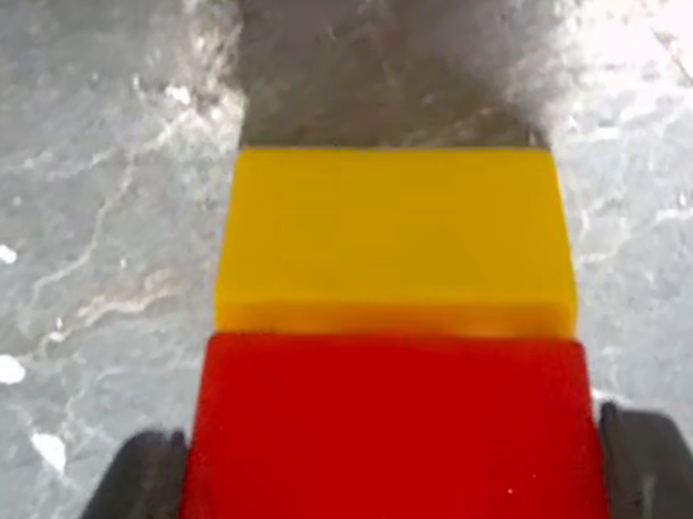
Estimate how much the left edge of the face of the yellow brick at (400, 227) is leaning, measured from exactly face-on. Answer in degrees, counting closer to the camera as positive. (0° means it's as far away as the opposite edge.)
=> -2
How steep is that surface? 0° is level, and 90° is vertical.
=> 90°
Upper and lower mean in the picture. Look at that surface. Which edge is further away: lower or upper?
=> upper
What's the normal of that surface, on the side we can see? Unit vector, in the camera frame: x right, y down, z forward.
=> (-0.05, -0.73, -0.68)
